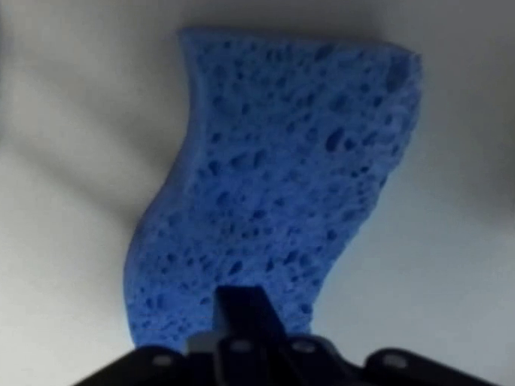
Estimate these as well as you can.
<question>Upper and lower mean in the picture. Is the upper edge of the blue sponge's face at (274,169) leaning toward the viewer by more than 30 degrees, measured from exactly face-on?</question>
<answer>no</answer>
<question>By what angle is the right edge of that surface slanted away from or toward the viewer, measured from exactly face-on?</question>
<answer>20 degrees away from the viewer</answer>
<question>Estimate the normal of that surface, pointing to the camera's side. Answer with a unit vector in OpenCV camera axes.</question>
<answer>[0.30, 0.37, -0.88]</answer>
